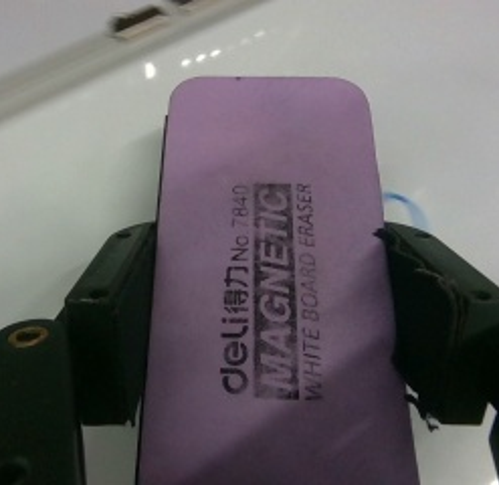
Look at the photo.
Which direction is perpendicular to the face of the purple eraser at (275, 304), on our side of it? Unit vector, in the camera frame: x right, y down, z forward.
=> [0.03, -0.37, -0.93]
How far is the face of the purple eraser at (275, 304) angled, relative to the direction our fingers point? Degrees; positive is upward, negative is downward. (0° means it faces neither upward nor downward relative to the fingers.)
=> 39
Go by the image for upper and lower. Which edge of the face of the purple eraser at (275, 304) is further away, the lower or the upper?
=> Upper
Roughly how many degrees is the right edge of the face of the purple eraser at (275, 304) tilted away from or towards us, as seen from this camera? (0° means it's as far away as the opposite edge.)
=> Away by 5°
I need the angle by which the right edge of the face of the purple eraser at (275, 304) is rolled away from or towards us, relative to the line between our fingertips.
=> Towards by 1°
